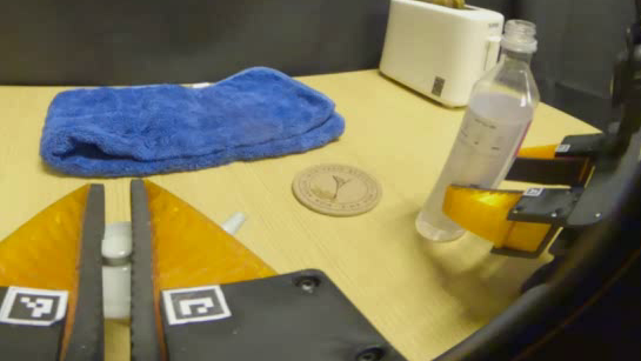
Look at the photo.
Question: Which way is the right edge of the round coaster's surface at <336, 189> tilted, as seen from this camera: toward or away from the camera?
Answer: away

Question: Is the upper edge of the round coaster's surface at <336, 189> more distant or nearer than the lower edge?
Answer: more distant

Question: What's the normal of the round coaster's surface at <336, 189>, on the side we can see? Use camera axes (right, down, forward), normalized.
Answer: x=0.22, y=-0.78, z=-0.59

